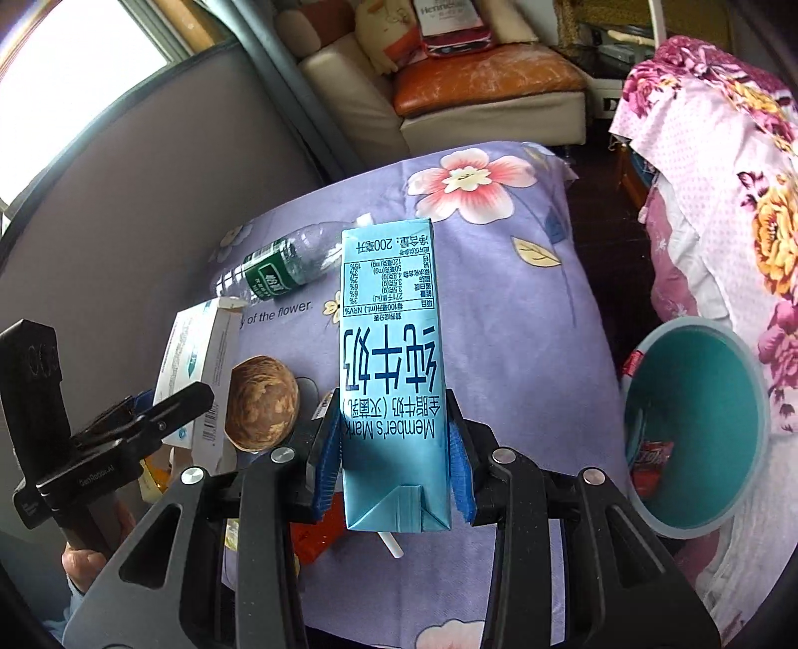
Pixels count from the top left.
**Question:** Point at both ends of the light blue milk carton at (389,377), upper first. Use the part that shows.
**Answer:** (383,220) and (397,533)

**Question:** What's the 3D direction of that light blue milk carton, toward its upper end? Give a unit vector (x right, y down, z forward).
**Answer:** [-0.05, -0.96, 0.27]

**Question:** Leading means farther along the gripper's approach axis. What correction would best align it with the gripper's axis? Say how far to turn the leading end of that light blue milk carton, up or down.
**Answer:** Turn it down by 59°.

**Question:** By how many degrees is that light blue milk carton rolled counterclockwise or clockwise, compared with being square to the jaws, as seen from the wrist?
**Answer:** Counterclockwise by 3°.

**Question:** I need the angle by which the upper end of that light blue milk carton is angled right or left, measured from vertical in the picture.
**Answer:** Left by 3°.

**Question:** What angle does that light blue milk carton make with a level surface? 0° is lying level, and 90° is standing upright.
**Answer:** 13°.

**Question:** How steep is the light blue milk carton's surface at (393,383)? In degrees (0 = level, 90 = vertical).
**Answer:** 17°.

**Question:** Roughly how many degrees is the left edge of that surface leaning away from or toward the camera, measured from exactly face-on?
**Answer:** Away by 10°.

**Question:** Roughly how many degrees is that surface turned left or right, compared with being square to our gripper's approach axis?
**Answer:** Left by 12°.

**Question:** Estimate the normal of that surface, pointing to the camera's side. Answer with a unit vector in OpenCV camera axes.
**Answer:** [-0.16, -0.26, -0.95]

